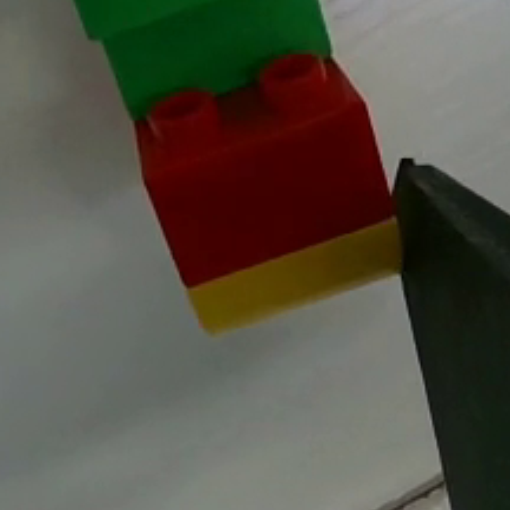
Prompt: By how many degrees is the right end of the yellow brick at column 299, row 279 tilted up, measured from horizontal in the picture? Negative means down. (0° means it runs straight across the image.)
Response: 18

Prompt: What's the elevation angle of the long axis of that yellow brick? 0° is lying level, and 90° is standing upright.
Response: 2 deg

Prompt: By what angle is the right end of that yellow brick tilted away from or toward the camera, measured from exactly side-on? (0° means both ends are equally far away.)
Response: 0 deg

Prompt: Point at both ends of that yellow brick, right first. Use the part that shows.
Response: column 404, row 244 and column 194, row 314

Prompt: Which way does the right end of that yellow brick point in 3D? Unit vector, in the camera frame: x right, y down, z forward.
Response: [0.95, -0.31, -0.03]

